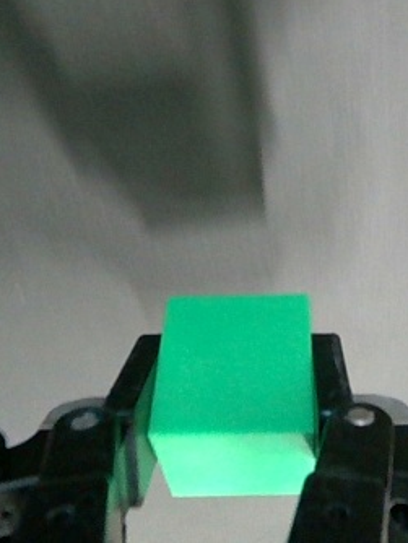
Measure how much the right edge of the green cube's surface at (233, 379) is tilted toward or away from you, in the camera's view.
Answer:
Toward me by 4 degrees
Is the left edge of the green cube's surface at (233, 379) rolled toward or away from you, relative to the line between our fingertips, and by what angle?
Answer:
Toward me by 1 degree
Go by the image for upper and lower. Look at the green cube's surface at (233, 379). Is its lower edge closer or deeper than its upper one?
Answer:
Closer
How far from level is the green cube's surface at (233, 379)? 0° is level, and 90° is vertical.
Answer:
89 degrees
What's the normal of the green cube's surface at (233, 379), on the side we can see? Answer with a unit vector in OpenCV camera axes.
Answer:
[-0.09, -0.62, -0.78]
